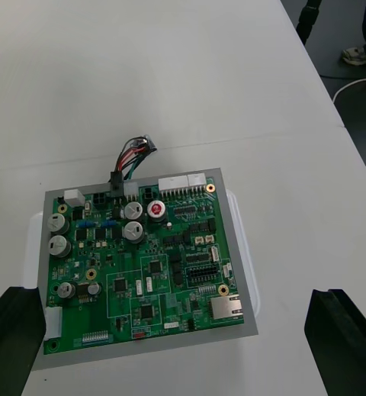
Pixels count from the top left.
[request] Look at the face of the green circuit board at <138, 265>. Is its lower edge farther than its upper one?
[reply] no
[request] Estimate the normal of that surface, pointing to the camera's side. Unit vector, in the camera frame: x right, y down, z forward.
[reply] [-0.01, -0.34, -0.94]
